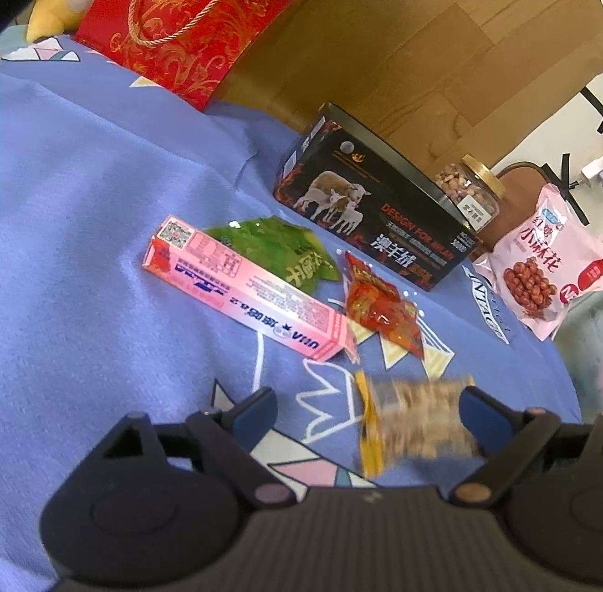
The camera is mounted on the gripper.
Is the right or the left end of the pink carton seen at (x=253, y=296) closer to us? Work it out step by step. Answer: Ends: left (x=153, y=235); right (x=357, y=354)
Axis, right to left (right, down, forward): x=-0.82, y=-0.49, z=-0.30
Result: left
